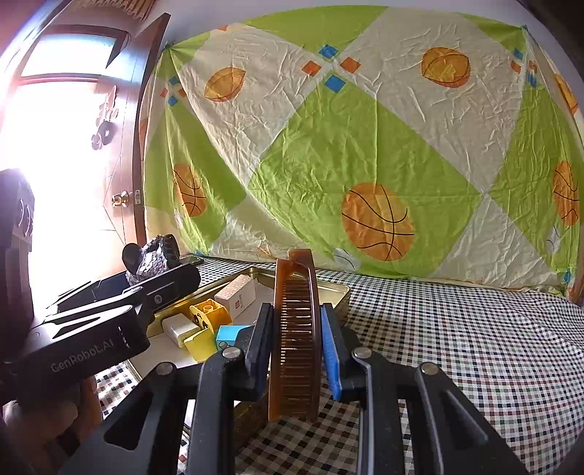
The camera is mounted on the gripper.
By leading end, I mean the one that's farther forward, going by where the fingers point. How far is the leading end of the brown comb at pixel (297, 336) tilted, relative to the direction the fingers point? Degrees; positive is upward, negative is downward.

40

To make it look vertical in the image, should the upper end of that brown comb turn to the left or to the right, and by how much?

0°

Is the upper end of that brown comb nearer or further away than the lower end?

further away

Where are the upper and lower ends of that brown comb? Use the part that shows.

(297, 249) and (296, 422)

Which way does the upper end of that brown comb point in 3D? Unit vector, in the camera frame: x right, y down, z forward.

[0.01, -0.78, 0.62]

